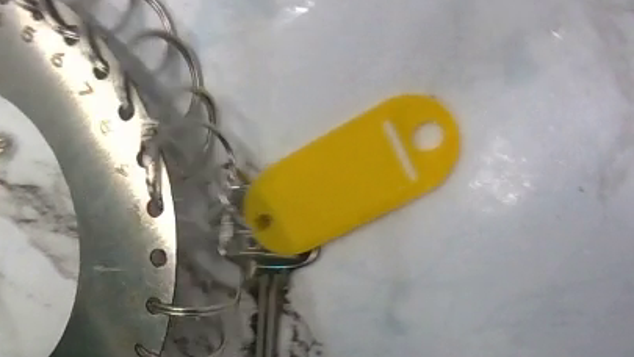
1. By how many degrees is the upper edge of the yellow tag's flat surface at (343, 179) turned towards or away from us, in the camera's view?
towards by 1 deg
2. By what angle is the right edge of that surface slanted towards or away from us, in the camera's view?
towards by 1 deg
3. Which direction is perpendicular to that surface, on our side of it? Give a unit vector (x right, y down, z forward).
x=-0.06, y=0.02, z=-1.00
